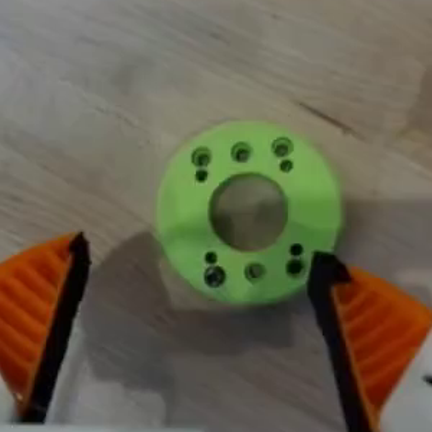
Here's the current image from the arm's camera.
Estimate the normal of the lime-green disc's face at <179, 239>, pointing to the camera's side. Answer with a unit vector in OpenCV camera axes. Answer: [-0.08, -0.06, -1.00]
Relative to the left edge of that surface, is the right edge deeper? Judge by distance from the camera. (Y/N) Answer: N
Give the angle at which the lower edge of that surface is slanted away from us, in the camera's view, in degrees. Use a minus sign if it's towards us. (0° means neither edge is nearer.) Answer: -1
